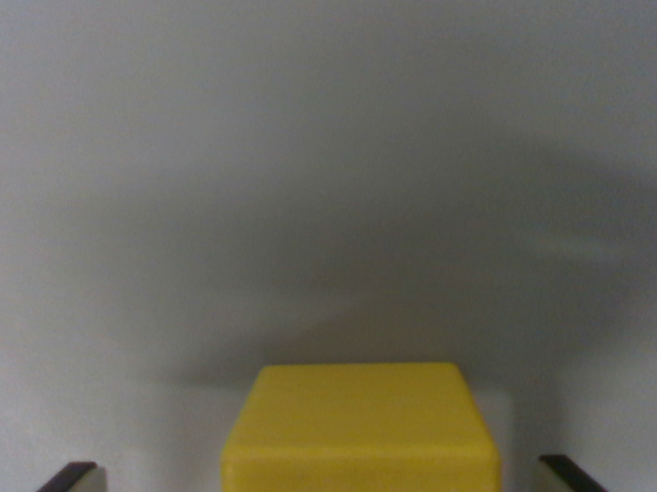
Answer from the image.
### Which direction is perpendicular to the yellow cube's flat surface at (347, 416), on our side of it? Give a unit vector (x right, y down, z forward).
x=-0.03, y=-0.98, z=-0.17

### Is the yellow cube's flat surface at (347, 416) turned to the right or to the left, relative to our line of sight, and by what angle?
Left by 3°.

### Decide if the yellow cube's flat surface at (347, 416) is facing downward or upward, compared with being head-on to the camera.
Up.

